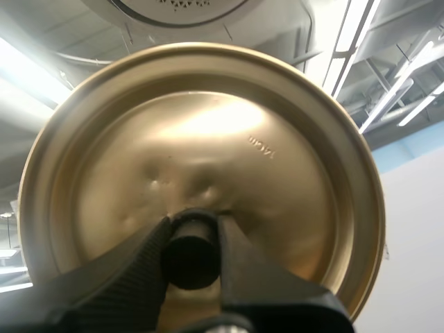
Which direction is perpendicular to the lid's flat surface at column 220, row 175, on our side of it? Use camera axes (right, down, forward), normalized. x=-0.06, y=0.07, z=-1.00
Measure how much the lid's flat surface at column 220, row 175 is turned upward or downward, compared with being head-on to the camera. 6° down.
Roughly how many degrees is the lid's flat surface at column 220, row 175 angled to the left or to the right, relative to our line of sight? 4° left.
